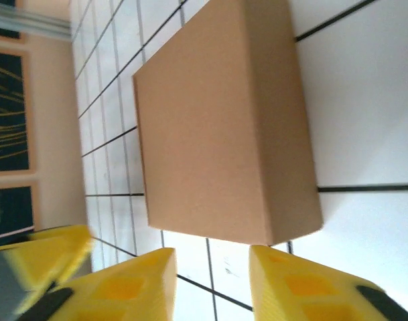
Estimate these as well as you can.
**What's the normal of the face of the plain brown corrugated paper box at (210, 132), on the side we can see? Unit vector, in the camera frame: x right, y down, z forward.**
(-0.79, 0.03, -0.61)

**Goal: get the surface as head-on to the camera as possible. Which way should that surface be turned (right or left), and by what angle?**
Turn it right by 51 degrees.

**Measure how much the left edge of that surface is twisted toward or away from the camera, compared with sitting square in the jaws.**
Away from the camera by 51 degrees.

